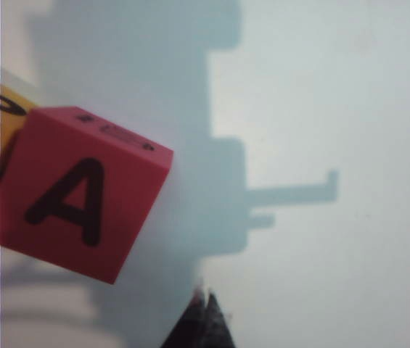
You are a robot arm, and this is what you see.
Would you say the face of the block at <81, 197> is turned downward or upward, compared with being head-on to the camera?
Down
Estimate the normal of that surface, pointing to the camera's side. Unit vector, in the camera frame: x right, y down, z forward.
x=0.09, y=0.21, z=-0.97
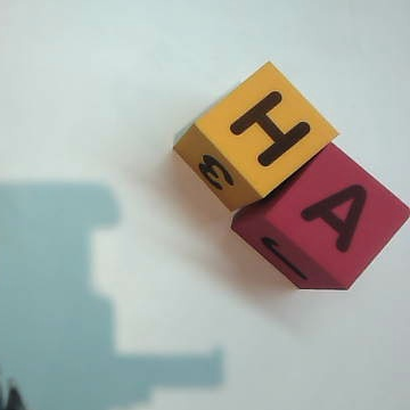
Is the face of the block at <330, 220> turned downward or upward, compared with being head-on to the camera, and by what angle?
Up by 7°
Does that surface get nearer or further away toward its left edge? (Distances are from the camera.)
Nearer
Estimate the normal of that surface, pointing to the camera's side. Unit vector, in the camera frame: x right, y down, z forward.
x=0.26, y=-0.14, z=-0.96
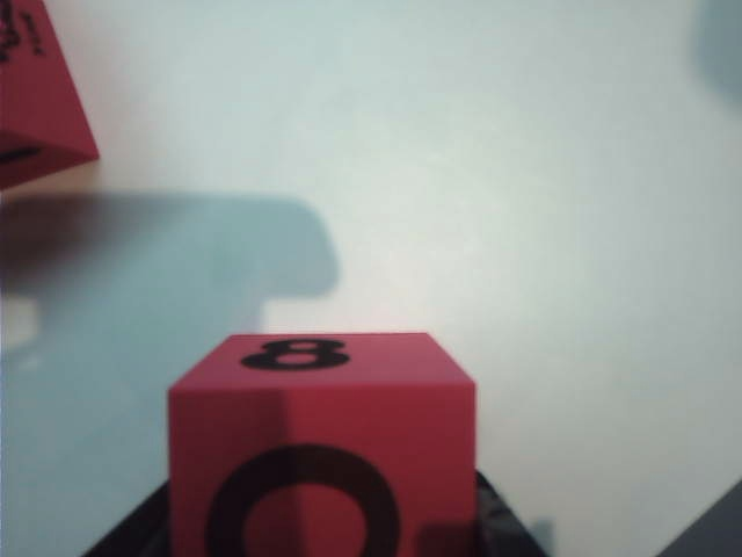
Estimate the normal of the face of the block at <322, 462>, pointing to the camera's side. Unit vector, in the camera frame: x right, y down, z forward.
x=0.06, y=0.09, z=-0.99
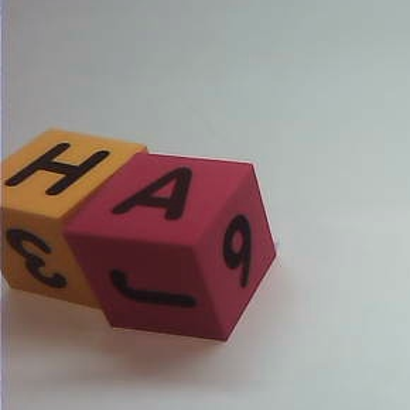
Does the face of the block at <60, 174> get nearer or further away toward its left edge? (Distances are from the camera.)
Further away
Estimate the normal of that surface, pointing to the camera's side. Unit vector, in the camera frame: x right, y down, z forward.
x=-0.24, y=-0.78, z=-0.58
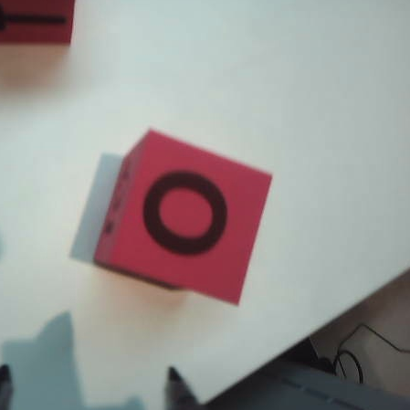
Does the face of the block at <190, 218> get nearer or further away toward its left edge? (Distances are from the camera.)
Nearer
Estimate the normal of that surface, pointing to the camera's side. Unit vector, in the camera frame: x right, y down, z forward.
x=0.36, y=-0.09, z=-0.93
